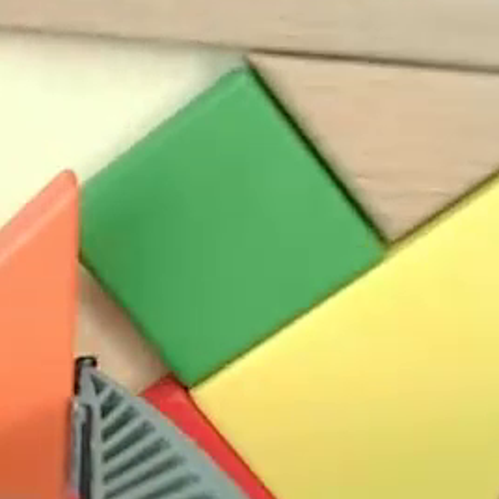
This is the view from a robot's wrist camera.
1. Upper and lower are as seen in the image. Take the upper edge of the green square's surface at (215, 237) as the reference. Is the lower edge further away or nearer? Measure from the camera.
further away
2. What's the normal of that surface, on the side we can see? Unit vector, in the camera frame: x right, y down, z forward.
(0.21, 0.21, -0.96)
